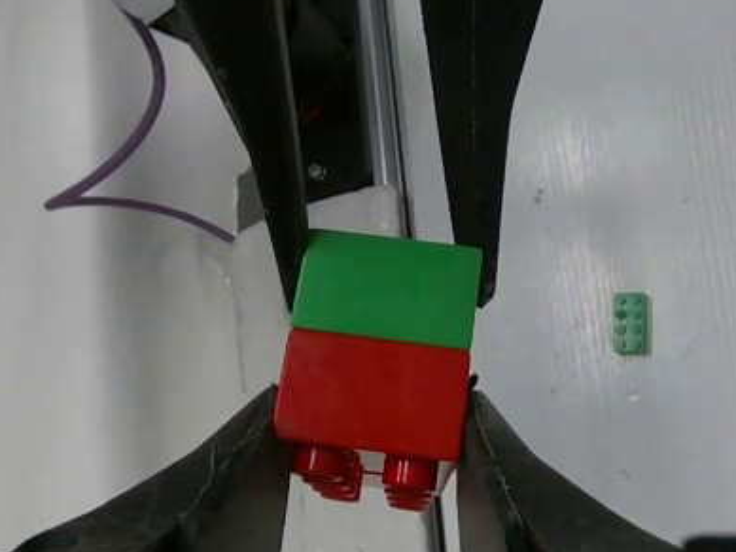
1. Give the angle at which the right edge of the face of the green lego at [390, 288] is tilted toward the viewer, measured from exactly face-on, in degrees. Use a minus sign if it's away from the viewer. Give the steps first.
Normal (right, down, forward): [-0.07, -0.34, -0.94]
Result: 2
